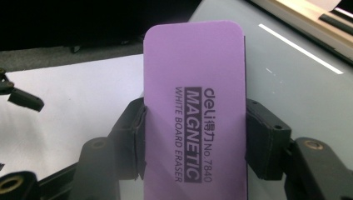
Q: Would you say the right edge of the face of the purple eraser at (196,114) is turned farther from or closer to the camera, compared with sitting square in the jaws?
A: Closer.
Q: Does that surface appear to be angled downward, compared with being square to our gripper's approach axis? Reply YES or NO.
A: NO
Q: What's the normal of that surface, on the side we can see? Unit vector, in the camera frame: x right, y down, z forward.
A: (-0.13, -0.01, -0.99)
